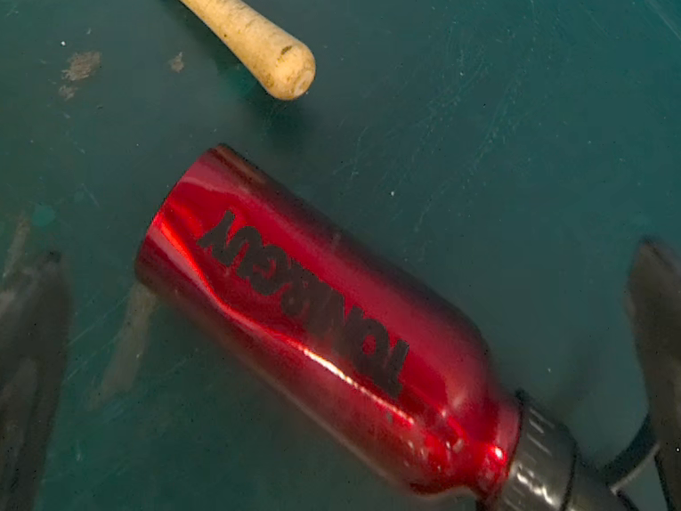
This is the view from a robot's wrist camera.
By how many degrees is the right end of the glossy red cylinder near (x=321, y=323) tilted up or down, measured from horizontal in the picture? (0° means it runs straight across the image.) Down by 39 degrees
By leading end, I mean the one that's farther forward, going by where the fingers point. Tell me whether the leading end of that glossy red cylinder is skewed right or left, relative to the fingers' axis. Left
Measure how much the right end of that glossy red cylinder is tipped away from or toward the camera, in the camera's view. 0 degrees
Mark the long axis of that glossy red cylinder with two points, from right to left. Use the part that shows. (x=508, y=472) and (x=166, y=199)
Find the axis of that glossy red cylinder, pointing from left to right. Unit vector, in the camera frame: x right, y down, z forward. x=0.84, y=0.53, z=-0.02
